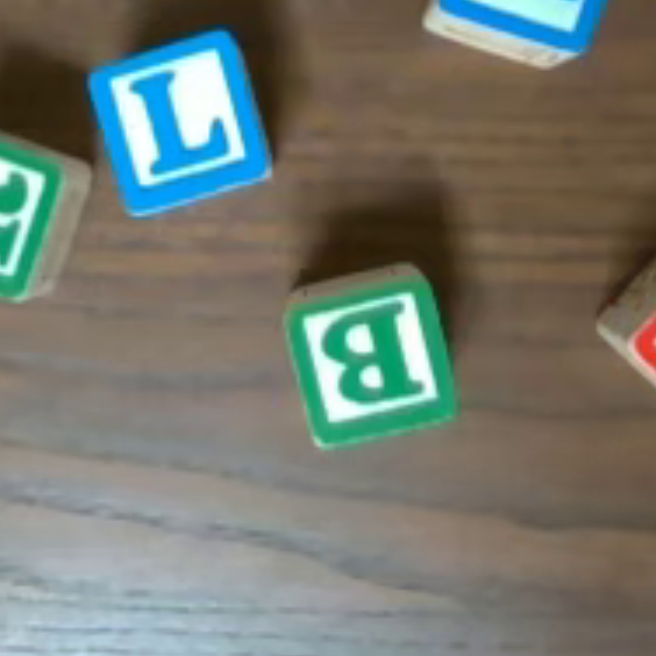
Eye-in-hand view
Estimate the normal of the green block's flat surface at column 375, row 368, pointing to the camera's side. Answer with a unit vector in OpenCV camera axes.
x=0.00, y=0.14, z=-0.99
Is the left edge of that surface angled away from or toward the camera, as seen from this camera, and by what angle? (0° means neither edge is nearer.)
toward by 2°
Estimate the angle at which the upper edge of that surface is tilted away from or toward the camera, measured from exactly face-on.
toward by 10°
